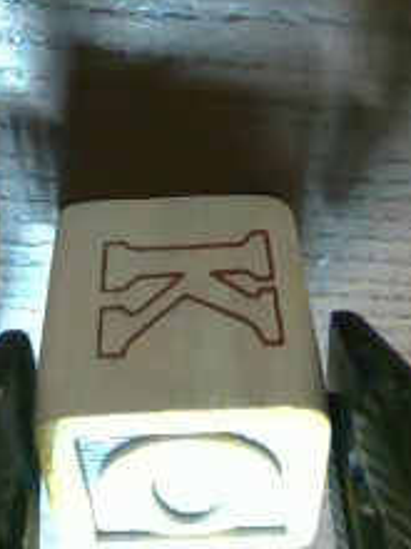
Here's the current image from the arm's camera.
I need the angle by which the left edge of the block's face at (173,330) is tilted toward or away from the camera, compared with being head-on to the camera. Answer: 0 degrees
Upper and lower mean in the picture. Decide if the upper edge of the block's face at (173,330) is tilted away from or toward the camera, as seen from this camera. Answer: Away from the camera
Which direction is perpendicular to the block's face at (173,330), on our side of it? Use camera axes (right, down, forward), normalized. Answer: (0.03, -0.61, -0.79)
